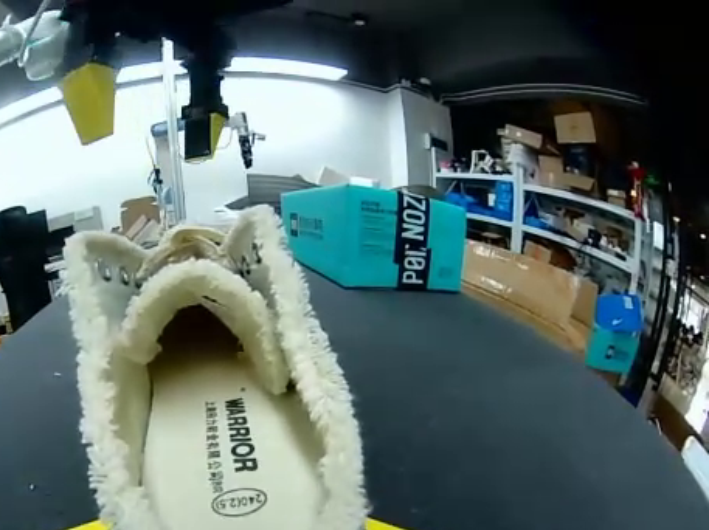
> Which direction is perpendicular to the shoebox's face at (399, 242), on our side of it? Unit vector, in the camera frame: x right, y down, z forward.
(0.45, 0.19, -0.87)
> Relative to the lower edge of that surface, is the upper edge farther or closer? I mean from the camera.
Closer
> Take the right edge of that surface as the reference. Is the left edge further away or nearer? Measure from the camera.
Nearer
